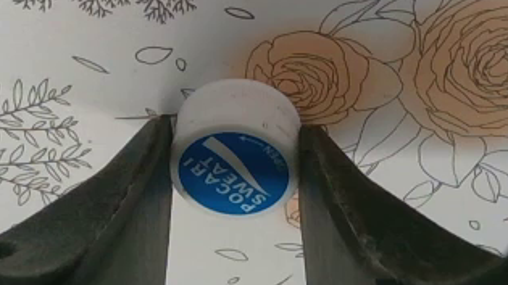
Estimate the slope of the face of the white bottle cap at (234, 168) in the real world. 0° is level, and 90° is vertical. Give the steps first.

Normal (right, down, forward): (-0.07, 0.63, -0.77)
Up: (-0.08, 0.66, -0.75)
Result: 2 degrees

